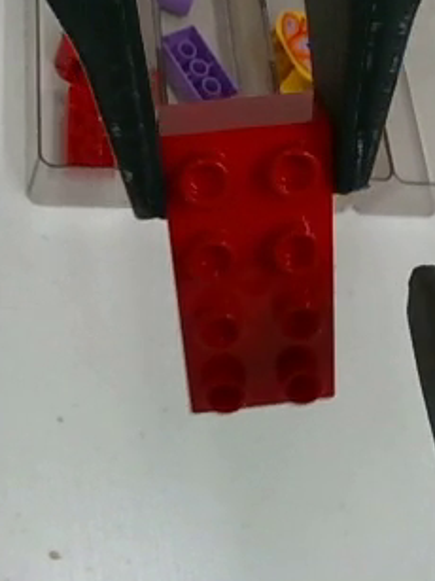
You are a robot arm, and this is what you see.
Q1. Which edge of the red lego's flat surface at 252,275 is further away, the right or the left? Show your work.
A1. Normal (right, down, forward): (0.10, 0.49, -0.86)
Result: right

